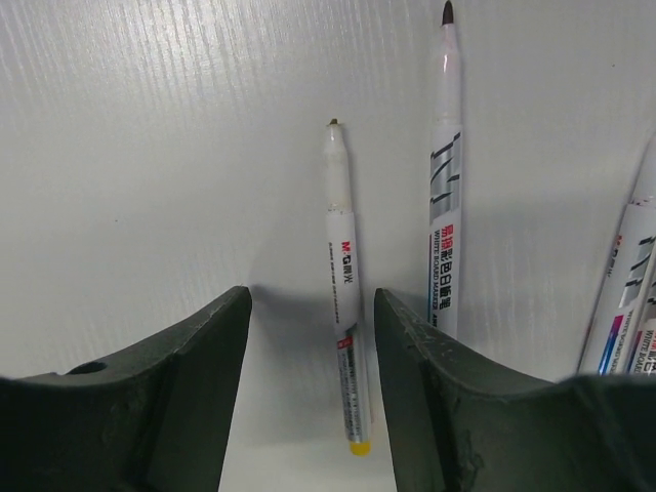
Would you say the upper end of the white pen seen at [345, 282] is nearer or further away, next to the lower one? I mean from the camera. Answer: nearer
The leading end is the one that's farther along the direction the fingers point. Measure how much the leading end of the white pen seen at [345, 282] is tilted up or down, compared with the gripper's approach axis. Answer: up by 55 deg
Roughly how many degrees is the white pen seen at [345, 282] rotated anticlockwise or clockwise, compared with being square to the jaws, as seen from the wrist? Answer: anticlockwise by 5 deg
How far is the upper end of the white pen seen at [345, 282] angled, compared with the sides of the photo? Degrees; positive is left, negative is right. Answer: 4
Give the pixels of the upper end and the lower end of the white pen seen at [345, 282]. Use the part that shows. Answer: [333, 119] and [357, 455]
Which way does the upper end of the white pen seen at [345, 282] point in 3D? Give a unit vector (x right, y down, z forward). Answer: x=-0.08, y=-0.97, z=-0.24
